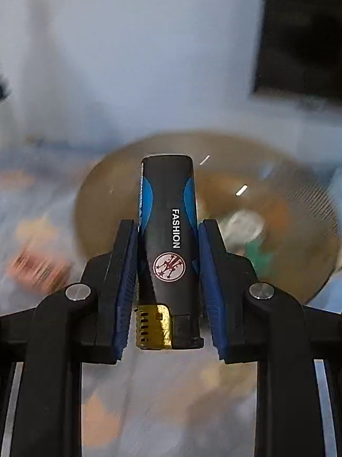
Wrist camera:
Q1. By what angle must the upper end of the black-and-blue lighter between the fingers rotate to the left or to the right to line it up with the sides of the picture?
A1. turn it to the right by 1°

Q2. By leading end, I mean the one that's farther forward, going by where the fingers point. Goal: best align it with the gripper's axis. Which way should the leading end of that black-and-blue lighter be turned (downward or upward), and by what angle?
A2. turn it downward by 39°

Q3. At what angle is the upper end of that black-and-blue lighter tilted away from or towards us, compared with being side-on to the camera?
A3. away from us by 19°

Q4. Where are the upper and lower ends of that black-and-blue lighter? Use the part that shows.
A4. column 165, row 154 and column 168, row 350

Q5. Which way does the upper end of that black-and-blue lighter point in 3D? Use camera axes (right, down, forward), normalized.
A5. (-0.02, -0.93, 0.37)

